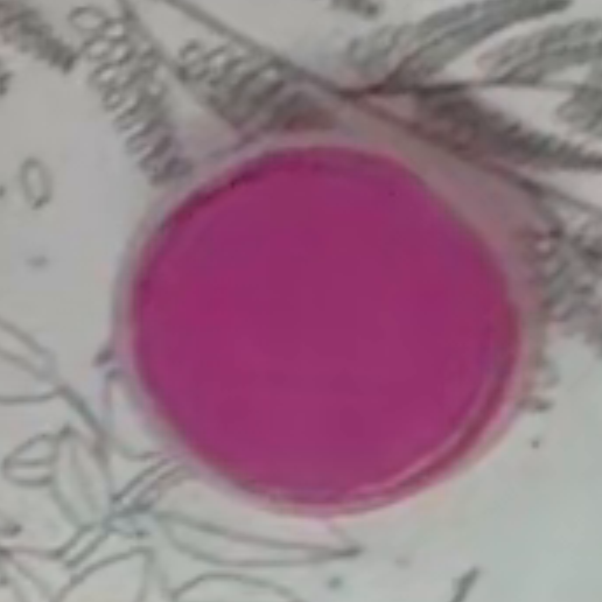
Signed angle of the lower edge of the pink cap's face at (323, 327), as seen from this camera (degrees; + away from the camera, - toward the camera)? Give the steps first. Normal (right, down, forward): (-0.17, 0.01, -0.99)
Result: 1
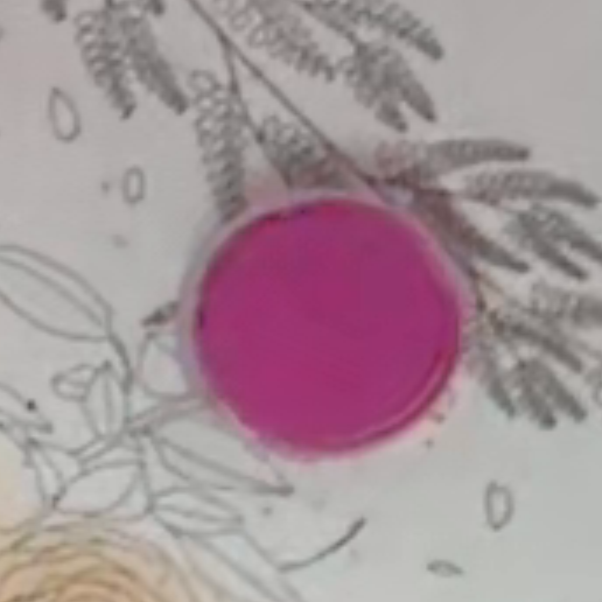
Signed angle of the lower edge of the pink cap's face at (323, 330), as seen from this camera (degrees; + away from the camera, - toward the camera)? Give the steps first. Normal (right, down, forward): (0.11, -0.05, -0.99)
Result: -2
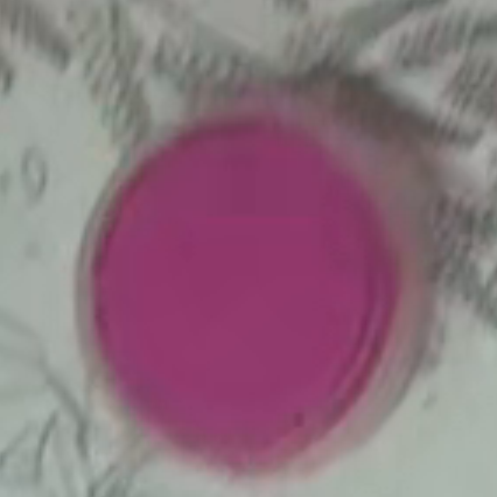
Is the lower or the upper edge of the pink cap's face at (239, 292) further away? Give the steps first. Normal (right, down, forward): (-0.35, -0.15, -0.92)
Result: the upper edge
